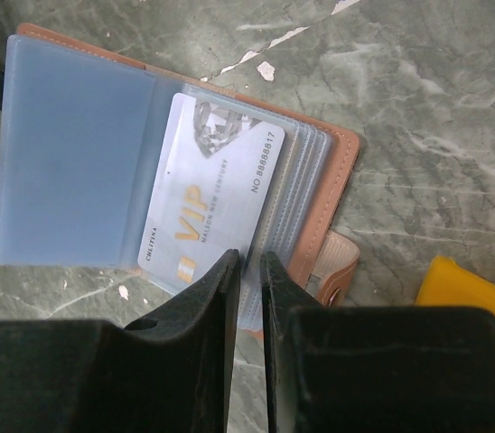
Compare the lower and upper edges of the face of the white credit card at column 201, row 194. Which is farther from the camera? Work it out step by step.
Normal (right, down, forward): (-0.40, 0.18, -0.90)
Result: Lower.
